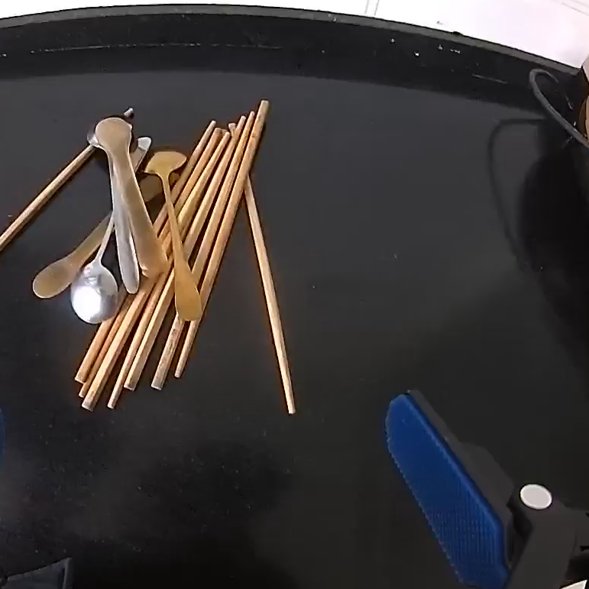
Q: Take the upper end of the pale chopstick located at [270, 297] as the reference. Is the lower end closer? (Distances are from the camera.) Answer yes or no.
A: yes
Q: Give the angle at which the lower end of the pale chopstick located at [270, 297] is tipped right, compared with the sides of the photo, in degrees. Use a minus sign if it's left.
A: 11
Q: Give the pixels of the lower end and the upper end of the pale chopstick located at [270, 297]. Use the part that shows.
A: [292, 414] and [245, 180]
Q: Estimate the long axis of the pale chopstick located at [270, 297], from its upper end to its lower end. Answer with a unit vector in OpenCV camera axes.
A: (0.20, 0.93, -0.30)
